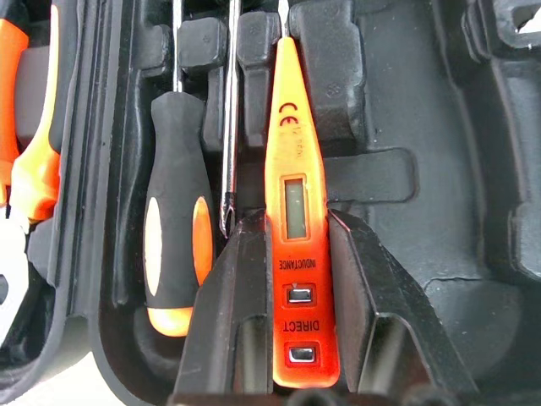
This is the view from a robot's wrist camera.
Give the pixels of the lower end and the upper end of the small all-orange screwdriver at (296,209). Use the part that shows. (305,387) and (287,35)
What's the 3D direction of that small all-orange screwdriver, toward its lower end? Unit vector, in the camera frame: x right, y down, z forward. x=0.03, y=0.97, z=-0.25
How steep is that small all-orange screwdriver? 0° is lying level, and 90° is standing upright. 7°
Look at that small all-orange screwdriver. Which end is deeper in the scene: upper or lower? The upper end
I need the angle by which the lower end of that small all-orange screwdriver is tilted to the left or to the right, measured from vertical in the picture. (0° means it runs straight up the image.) To the right by 3°
